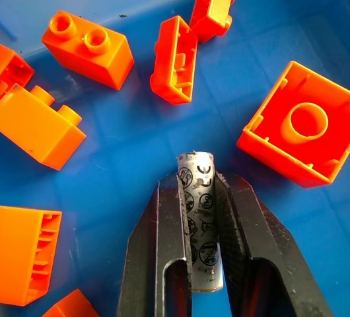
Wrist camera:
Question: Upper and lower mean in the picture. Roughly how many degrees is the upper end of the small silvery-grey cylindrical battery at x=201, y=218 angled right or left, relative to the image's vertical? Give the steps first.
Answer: Ends: upper x=194, y=152; lower x=209, y=291
Result: left by 6 deg

